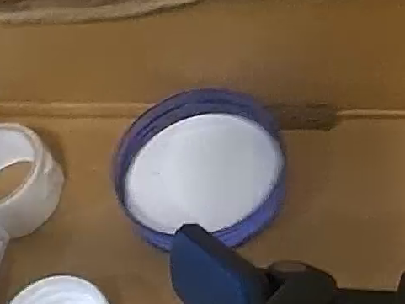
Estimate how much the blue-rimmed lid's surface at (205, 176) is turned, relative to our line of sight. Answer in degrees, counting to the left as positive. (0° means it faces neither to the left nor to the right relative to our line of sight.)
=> 12
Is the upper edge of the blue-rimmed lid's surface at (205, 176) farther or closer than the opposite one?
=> farther
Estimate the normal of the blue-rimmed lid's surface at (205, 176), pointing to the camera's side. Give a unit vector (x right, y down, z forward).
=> [-0.18, -0.57, -0.80]
